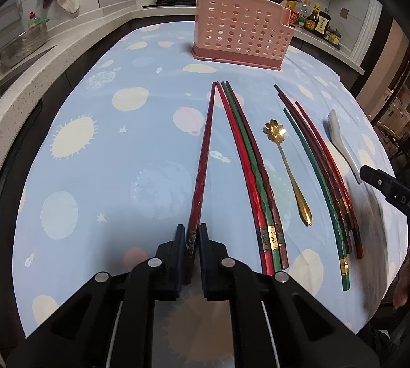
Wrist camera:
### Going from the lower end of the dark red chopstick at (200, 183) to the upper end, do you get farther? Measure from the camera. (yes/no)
Yes

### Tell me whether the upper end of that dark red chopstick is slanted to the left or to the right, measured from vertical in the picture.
To the right

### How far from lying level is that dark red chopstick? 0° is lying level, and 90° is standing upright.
0°

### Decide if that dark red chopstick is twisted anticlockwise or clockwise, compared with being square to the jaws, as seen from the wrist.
Clockwise

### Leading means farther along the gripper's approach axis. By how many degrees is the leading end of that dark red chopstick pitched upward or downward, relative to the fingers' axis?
Upward by 48°

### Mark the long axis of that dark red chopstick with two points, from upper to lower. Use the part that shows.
(214, 81) and (184, 284)

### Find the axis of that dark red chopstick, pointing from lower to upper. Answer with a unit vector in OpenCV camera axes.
x=0.12, y=-0.89, z=0.45

